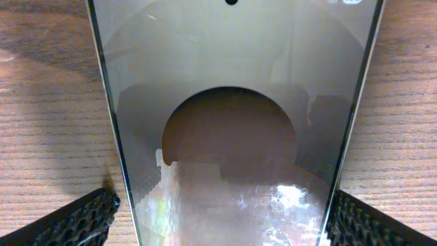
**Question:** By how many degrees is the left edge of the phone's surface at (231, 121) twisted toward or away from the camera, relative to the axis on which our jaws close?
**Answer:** 0°

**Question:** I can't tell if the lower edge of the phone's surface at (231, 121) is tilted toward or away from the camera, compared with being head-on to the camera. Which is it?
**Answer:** away

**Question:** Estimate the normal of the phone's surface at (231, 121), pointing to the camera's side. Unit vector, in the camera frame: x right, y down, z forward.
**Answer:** [-0.01, 0.40, -0.92]

